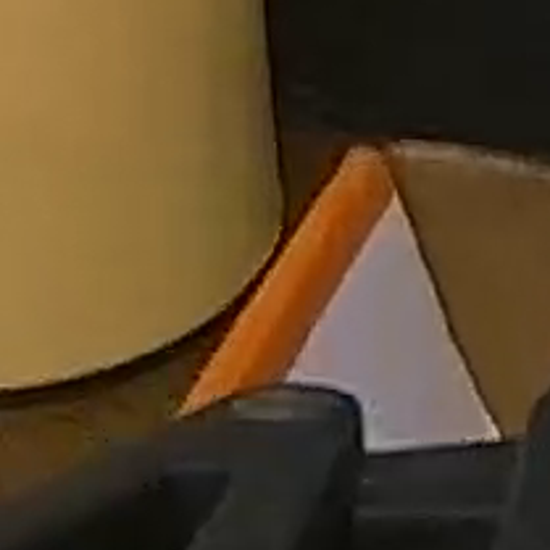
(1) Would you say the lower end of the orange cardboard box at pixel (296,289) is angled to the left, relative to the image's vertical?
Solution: yes
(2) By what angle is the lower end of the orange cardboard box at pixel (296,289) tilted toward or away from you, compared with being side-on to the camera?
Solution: toward by 52 deg
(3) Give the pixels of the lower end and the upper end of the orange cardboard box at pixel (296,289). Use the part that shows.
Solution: (206,424) and (387,154)
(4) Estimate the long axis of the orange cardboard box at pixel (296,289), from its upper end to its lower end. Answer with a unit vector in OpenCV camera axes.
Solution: [-0.36, 0.50, -0.79]
